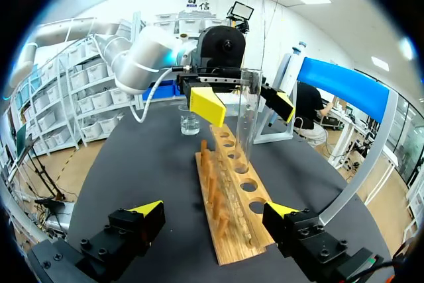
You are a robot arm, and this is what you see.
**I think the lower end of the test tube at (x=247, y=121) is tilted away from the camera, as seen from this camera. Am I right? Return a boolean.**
True

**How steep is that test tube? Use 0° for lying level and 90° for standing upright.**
87°.

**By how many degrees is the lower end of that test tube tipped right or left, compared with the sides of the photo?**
Left by 6°.

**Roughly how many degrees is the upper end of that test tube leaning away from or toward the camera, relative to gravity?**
Toward the camera by 1°.

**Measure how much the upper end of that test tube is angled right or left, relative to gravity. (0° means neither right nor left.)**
Left by 2°.

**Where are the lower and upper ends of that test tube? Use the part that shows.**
(x=240, y=173) and (x=251, y=69)

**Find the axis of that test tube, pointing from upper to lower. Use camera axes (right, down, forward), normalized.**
x=0.02, y=0.84, z=0.54

